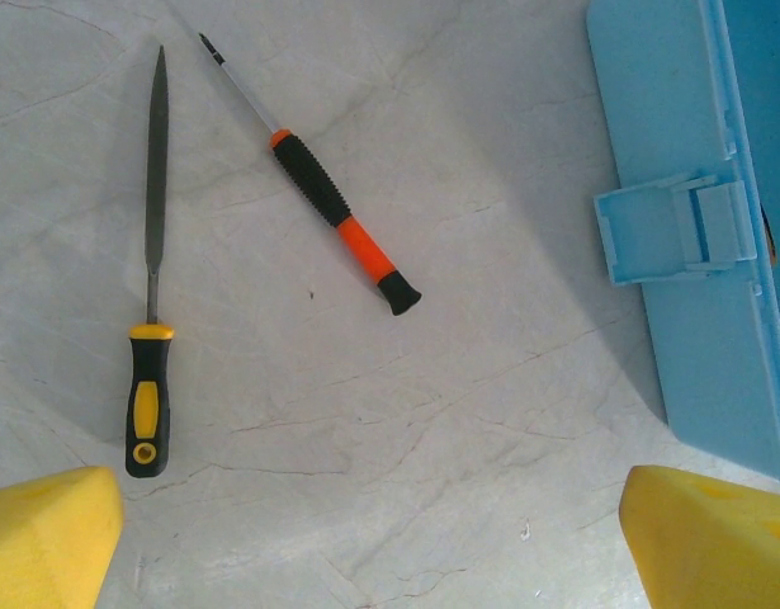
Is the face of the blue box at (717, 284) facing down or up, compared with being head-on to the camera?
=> Down.
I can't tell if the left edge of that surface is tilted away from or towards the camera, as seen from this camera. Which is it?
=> Away.
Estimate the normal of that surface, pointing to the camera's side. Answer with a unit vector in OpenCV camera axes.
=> x=-0.95, y=0.26, z=-0.16
